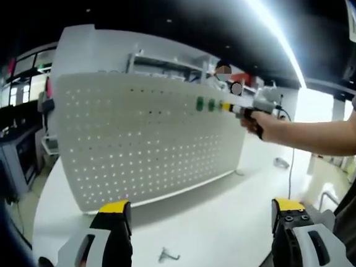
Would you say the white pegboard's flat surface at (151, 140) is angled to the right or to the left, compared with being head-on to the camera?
Right
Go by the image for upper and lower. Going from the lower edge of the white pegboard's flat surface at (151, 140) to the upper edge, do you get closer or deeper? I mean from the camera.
Closer
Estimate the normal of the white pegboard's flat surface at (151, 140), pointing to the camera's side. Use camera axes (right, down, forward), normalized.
x=0.51, y=0.26, z=-0.82
